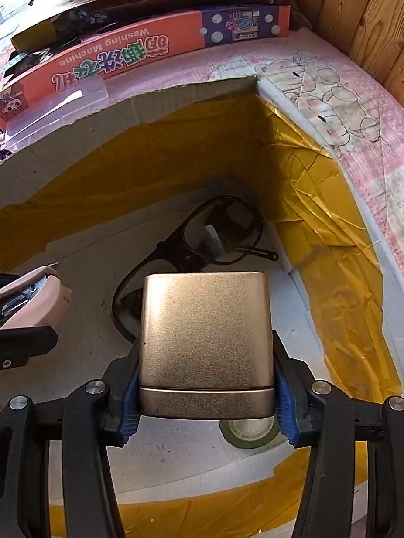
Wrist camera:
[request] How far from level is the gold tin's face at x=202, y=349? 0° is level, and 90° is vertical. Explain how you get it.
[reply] Normal (right, down, forward): x=-0.10, y=-0.34, z=-0.93
Up: x=-0.02, y=-0.25, z=-0.97
Result: 7°
